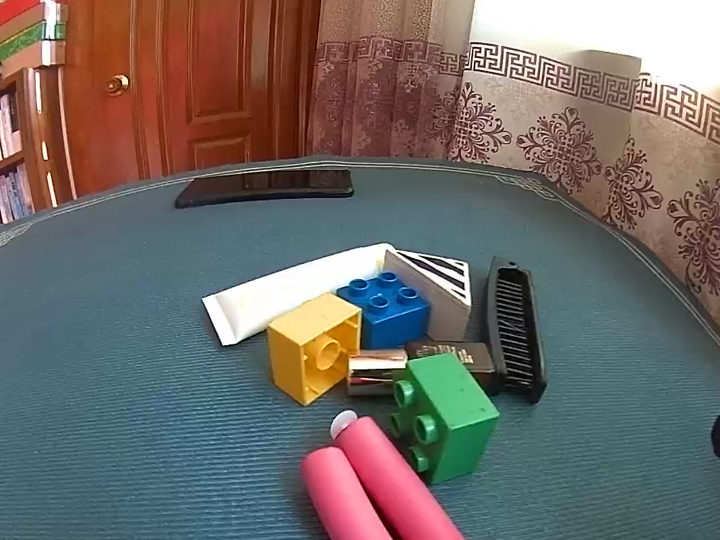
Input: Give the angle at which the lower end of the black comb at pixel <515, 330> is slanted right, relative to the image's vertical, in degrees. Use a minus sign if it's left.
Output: 7
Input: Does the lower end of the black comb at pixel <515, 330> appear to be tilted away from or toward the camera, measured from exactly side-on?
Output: Toward
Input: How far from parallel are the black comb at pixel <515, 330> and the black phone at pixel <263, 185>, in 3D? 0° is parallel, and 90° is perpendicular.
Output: 75 deg
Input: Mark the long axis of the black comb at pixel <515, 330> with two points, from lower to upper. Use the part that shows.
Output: <523, 404> and <504, 256>
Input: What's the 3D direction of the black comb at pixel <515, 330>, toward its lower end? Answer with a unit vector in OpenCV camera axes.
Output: x=-0.18, y=0.51, z=-0.84
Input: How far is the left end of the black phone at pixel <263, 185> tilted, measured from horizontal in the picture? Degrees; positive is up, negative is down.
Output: -4
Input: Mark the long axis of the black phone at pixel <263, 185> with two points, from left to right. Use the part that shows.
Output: <174, 195> and <353, 183>
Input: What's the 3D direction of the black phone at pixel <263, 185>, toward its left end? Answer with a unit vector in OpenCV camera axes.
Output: x=-1.00, y=-0.02, z=-0.09
